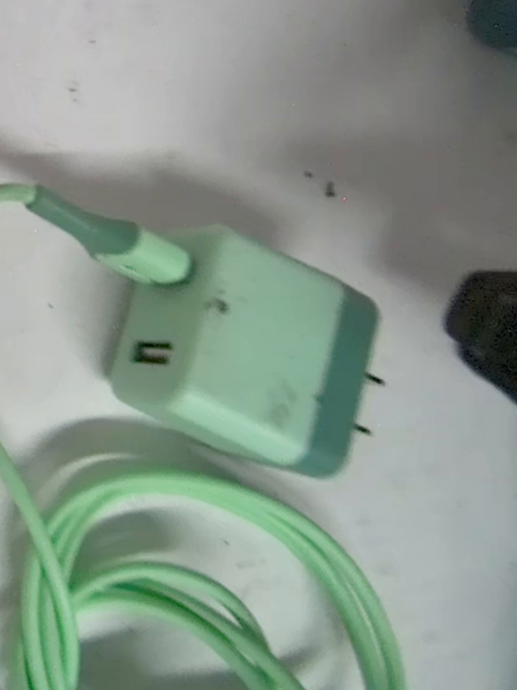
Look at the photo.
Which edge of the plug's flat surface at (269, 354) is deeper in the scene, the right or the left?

right

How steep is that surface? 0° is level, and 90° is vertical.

3 deg

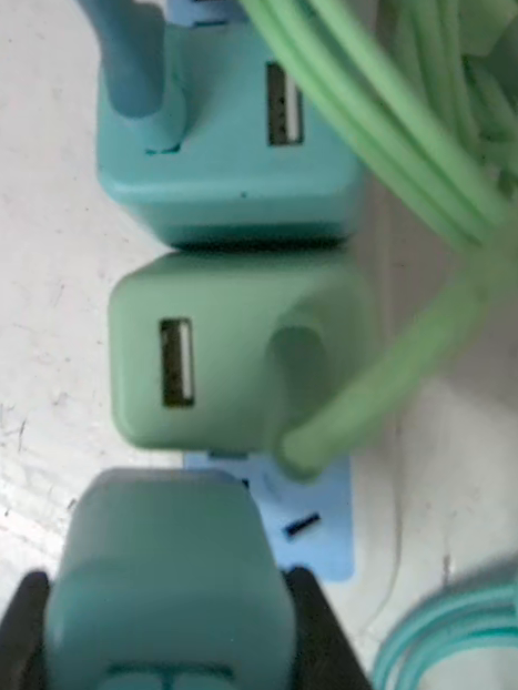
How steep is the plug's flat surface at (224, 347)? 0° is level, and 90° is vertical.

5 deg

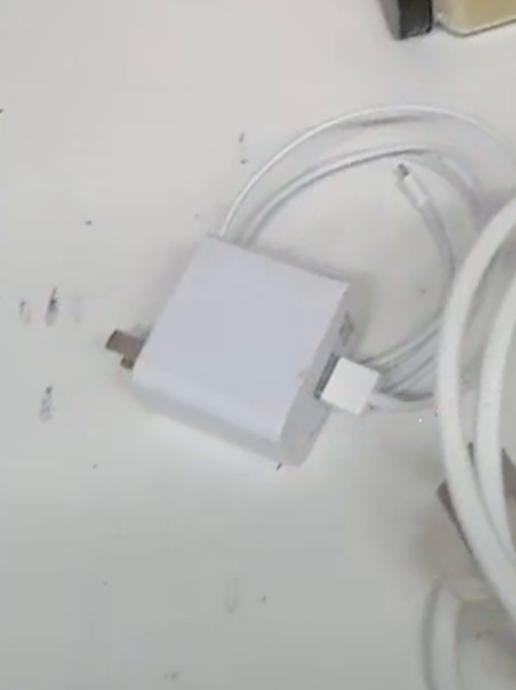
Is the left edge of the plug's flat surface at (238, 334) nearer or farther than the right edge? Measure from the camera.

farther

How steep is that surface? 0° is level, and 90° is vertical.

12 deg

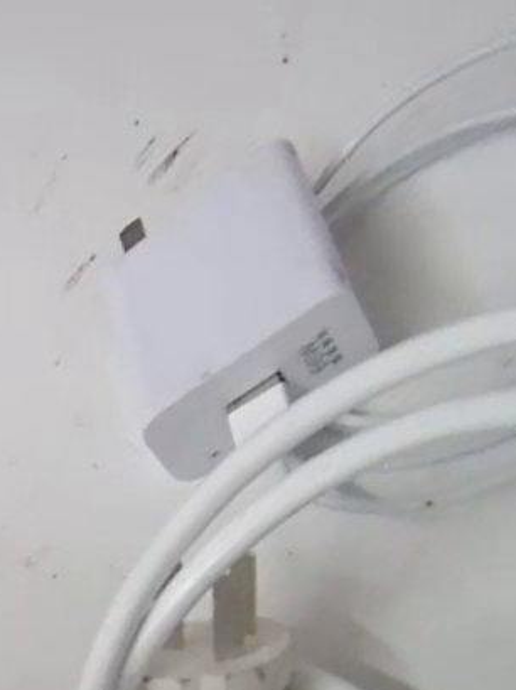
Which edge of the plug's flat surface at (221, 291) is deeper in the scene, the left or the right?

left

